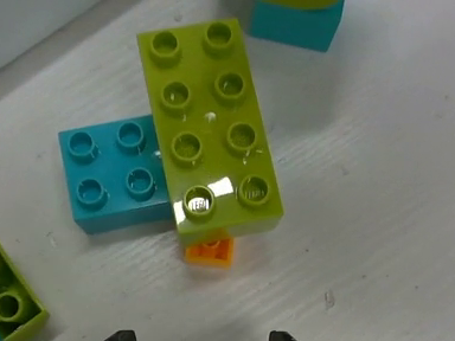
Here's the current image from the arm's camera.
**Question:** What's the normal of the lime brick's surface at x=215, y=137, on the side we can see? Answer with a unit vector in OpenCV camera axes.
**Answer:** (0.04, -0.34, -0.94)

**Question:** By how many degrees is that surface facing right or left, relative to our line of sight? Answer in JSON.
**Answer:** {"direction": "right", "degrees": 1}

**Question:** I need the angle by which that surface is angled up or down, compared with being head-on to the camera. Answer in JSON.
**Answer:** {"direction": "up", "degrees": 23}

